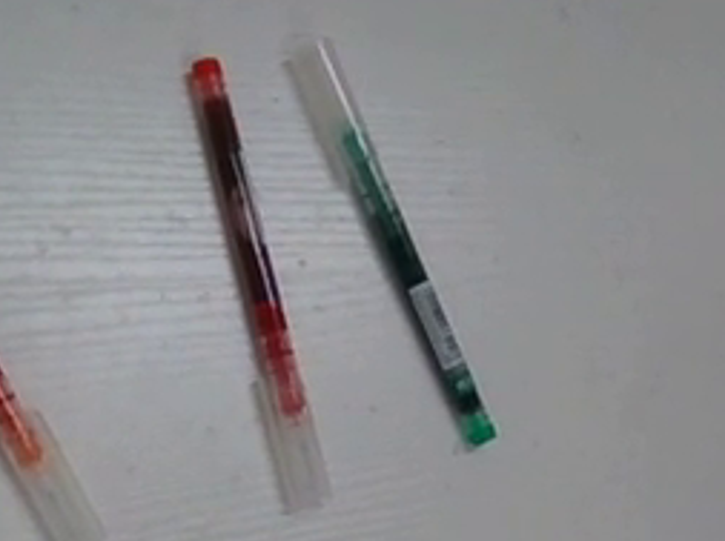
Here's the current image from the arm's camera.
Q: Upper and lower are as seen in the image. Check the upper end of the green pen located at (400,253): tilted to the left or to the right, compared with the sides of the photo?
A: to the left
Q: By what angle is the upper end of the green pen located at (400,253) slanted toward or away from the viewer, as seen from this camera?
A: 7° away from the viewer
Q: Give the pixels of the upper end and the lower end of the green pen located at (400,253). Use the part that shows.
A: (302,43) and (488,442)
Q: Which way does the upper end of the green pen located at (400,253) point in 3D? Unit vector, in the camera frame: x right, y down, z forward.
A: [-0.44, -0.89, 0.12]
